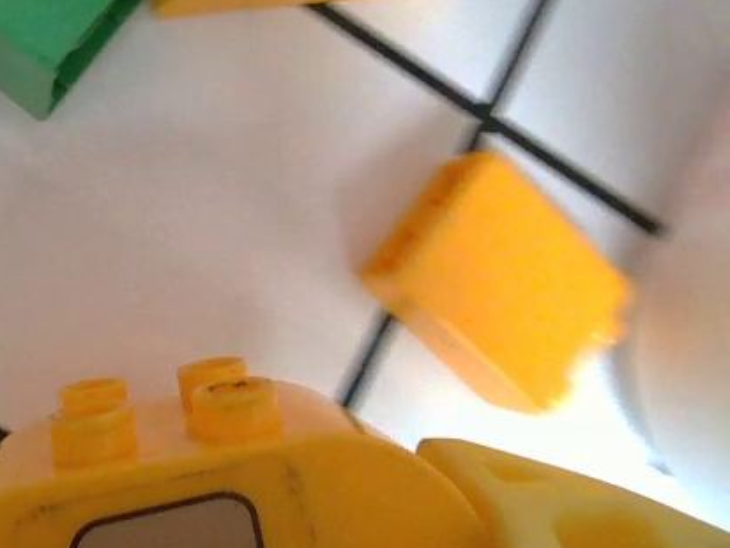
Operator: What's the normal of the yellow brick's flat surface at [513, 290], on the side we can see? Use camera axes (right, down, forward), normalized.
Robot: [0.44, 0.02, -0.90]
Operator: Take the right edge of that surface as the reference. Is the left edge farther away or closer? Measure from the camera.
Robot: closer
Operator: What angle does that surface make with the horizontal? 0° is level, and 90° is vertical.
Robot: 2 degrees
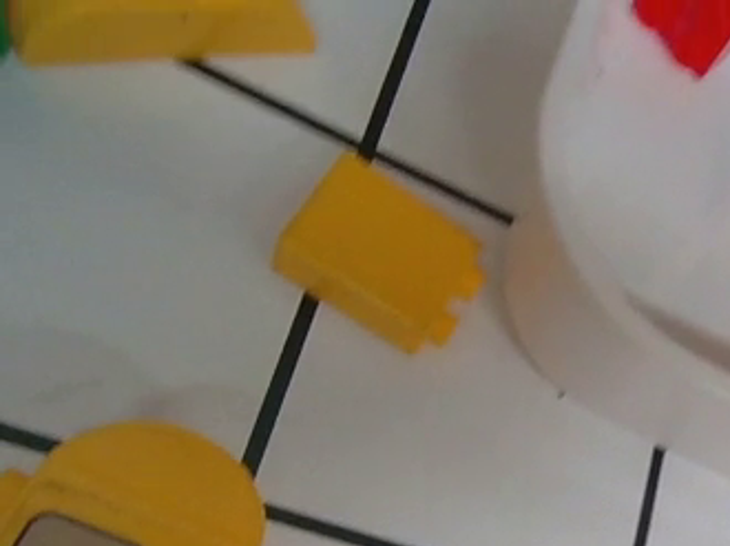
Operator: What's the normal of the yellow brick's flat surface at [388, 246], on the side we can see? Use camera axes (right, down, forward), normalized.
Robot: [0.20, -0.41, -0.89]
